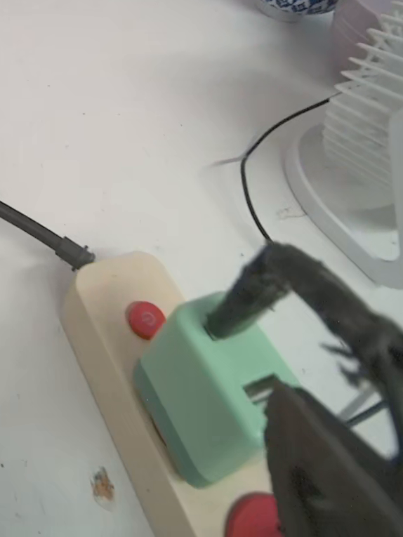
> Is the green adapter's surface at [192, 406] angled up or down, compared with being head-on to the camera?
Down
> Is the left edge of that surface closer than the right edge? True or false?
False
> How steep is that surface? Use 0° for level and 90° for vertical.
88 degrees
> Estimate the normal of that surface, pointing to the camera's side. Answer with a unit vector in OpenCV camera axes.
[-0.73, 0.23, -0.65]
